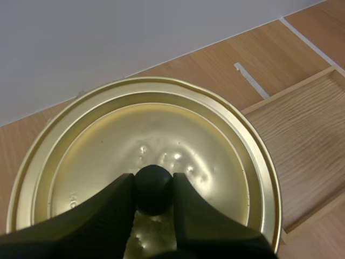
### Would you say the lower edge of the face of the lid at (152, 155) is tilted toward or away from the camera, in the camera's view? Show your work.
Normal (right, down, forward): x=0.05, y=-0.28, z=-0.96
Result: toward the camera

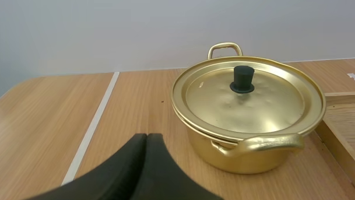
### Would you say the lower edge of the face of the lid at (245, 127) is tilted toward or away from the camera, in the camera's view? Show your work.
Normal (right, down, forward): x=-0.09, y=-0.80, z=-0.59
Result: toward the camera

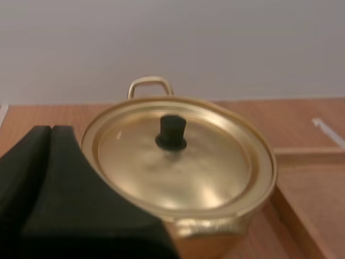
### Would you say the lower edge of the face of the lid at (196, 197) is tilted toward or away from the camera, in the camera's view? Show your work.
Normal (right, down, forward): x=0.07, y=-0.82, z=-0.58
Result: toward the camera

